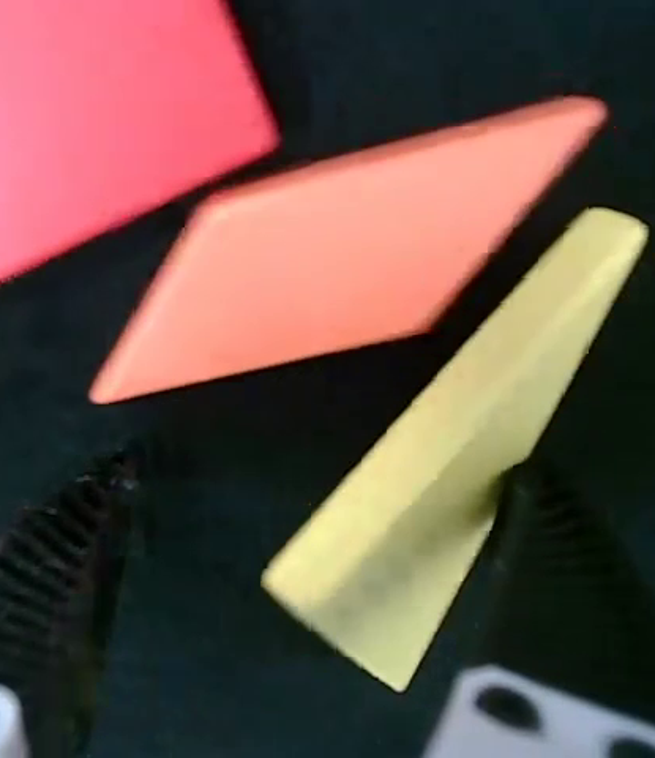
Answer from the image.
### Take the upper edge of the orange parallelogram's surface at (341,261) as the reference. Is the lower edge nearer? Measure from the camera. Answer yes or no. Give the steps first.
Normal (right, down, forward): x=0.26, y=0.56, z=-0.79
Result: no

